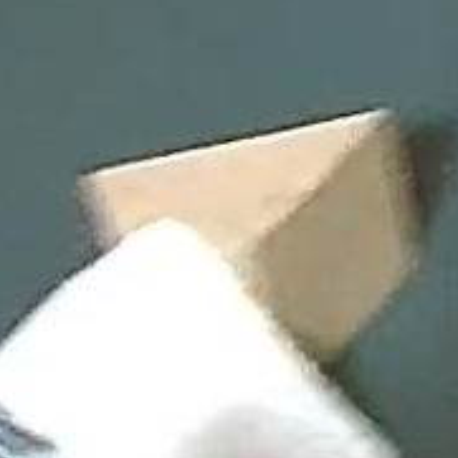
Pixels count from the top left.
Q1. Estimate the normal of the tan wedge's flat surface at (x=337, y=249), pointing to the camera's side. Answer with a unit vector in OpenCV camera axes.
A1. (0.70, 0.40, -0.59)

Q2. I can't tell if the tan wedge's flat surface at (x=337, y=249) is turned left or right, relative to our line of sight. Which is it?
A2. Right

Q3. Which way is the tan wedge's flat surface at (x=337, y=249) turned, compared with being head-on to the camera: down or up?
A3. Down

